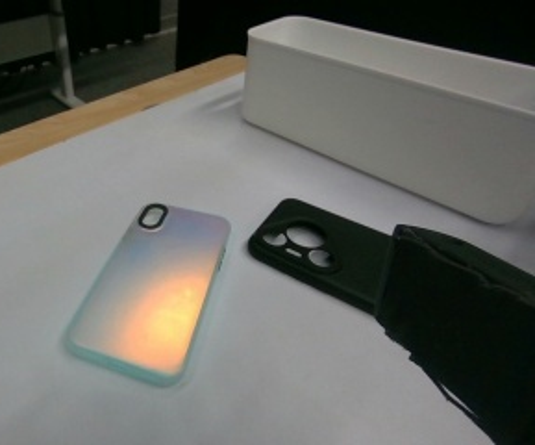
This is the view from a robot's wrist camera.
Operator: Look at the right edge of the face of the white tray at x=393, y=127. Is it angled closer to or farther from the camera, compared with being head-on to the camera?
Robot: closer
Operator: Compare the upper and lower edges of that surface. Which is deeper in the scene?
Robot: lower
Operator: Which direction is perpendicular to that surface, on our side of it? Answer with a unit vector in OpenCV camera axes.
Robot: (-0.57, 0.49, -0.66)
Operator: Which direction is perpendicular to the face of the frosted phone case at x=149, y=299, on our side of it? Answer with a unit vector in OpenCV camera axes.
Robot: (0.11, -0.75, -0.65)
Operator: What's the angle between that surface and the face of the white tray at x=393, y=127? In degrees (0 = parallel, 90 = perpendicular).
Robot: 90°
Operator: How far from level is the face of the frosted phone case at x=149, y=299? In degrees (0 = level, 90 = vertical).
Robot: 4°
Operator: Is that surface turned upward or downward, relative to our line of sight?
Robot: up
